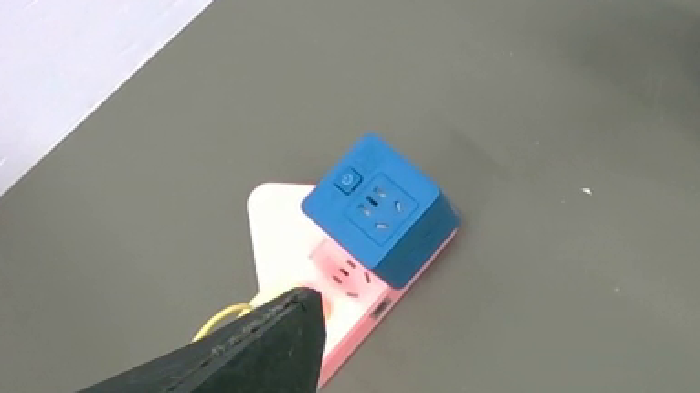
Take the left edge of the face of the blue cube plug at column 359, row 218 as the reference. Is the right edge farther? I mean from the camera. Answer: No.
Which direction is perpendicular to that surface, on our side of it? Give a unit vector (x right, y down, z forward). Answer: [-0.32, -0.32, -0.89]
